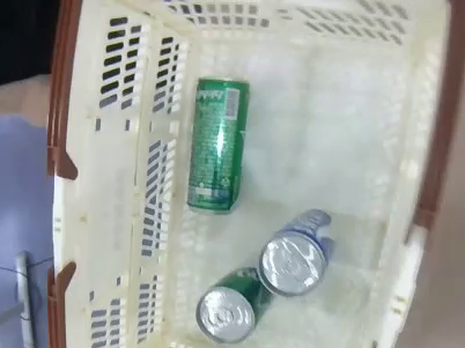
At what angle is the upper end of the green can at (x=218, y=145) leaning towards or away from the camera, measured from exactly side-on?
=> towards the camera by 3 degrees
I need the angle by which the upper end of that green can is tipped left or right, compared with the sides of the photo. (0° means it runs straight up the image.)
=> right by 4 degrees
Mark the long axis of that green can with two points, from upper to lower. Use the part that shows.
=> (x=222, y=79) and (x=214, y=212)
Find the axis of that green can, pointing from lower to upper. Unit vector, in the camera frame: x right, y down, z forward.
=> x=0.07, y=-0.99, z=-0.11
